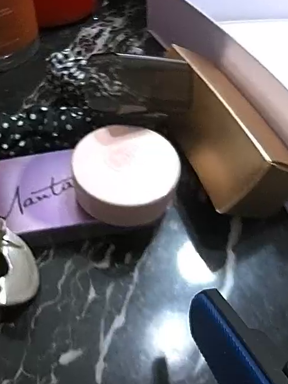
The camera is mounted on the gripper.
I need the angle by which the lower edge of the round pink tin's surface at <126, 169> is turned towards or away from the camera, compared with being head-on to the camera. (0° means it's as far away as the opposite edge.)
Towards the camera by 40 degrees.
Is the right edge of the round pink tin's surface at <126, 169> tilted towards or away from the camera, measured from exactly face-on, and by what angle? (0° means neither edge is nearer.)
Away from the camera by 3 degrees.
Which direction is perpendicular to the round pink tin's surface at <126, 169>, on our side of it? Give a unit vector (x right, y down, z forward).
(0.08, -0.59, -0.80)
